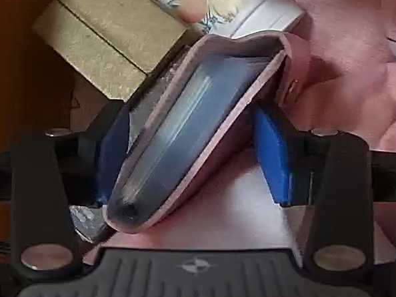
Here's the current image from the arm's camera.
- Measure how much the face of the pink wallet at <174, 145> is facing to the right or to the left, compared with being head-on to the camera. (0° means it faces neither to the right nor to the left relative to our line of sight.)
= 15° left
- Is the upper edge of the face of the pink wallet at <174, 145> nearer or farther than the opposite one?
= nearer
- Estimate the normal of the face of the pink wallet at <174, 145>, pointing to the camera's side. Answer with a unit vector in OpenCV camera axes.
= [-0.20, 0.21, -0.96]
